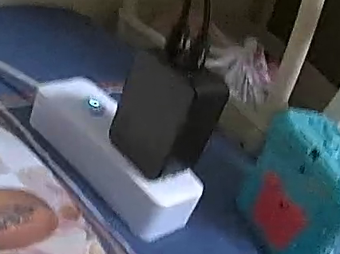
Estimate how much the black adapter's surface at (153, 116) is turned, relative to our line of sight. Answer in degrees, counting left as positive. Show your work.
Normal (right, down, forward): (-0.53, 0.19, -0.82)
Result: 34
